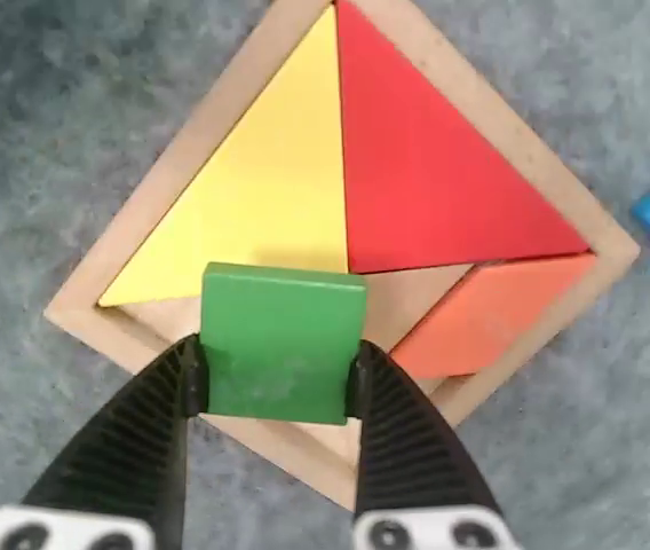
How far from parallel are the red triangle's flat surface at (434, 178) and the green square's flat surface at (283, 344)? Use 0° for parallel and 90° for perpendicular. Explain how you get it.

Normal (right, down, forward): (0.19, 0.32, -0.93)
Other normal: (0.06, 0.27, -0.96)
Result: 9 degrees.

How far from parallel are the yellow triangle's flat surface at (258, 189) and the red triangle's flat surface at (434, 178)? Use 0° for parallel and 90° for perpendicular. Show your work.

Normal (right, down, forward): (0.16, 0.32, -0.93)
Other normal: (0.19, 0.32, -0.93)
Result: 2 degrees.

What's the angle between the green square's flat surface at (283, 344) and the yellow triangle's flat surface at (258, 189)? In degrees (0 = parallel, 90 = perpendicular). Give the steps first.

Normal (right, down, forward): (0.06, 0.27, -0.96)
Other normal: (0.16, 0.32, -0.93)
Result: 7 degrees.

